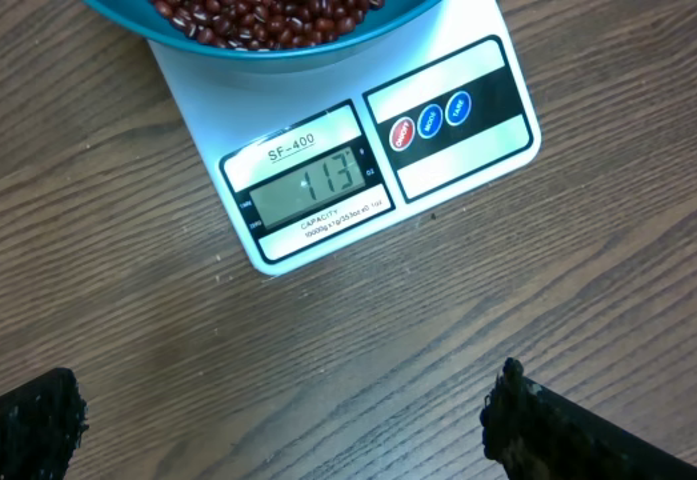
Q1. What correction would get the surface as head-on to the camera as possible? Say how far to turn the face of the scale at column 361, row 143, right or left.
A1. Turn it 11° left

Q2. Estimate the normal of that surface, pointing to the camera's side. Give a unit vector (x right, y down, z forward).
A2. (0.16, 0.15, -0.98)

